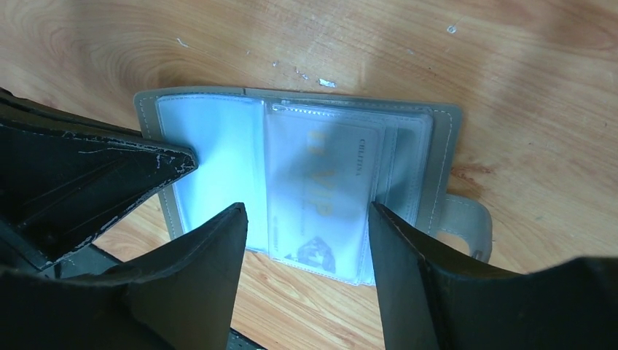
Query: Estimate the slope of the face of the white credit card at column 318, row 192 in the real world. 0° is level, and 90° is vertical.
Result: 2 degrees.
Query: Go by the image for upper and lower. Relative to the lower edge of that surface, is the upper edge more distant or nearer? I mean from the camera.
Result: Nearer.
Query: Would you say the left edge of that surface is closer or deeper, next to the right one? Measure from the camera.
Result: Deeper.
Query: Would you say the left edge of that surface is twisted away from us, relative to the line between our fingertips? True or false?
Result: True.
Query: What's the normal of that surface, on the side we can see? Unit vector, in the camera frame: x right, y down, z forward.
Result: [-0.32, 0.39, -0.86]
